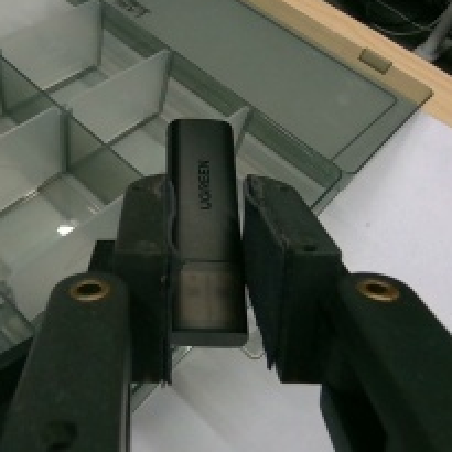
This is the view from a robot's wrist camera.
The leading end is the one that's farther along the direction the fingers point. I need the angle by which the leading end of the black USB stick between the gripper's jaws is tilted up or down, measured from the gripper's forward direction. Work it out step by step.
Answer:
Ends: upper (201, 118); lower (210, 346)
Axis, lower to upper (right, down, forward): [-0.05, -0.88, 0.47]
Fingers: [-0.12, -0.38, 0.92]
Result: 39 degrees up
